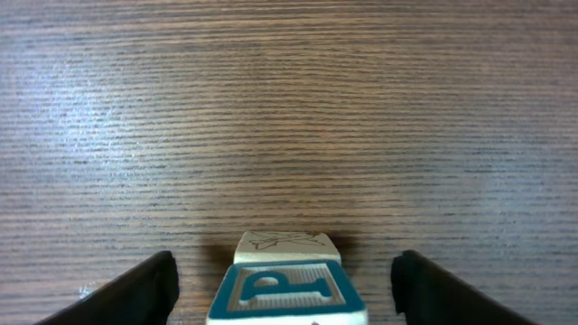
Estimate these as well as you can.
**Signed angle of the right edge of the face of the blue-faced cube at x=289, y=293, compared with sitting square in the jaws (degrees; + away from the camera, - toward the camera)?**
-3

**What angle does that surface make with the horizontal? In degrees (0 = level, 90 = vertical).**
89°

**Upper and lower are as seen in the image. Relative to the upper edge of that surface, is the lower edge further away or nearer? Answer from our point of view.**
nearer

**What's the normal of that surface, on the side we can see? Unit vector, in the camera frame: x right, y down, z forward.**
x=-0.03, y=-1.00, z=-0.02

